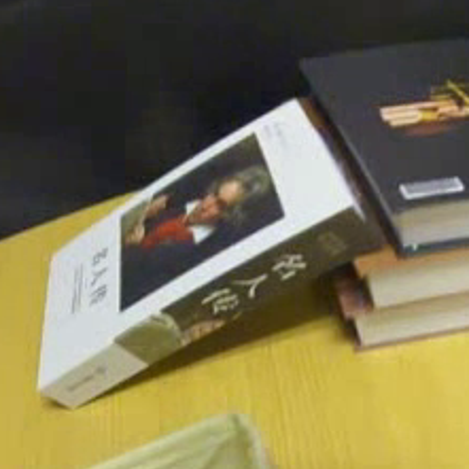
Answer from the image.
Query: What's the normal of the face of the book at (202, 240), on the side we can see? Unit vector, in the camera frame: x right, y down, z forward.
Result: (-0.62, -0.58, -0.53)
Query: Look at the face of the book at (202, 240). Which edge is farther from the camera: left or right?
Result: left
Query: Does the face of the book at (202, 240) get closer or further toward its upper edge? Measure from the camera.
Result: further
